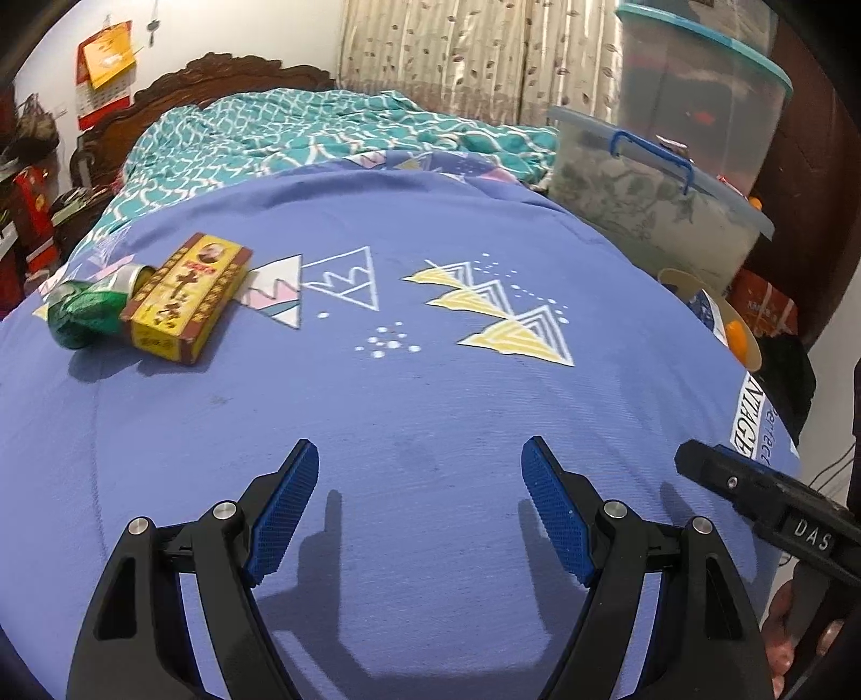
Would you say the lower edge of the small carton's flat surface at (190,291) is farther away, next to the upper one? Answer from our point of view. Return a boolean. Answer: false
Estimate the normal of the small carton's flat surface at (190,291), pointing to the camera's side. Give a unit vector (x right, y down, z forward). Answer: x=0.55, y=-0.65, z=-0.52
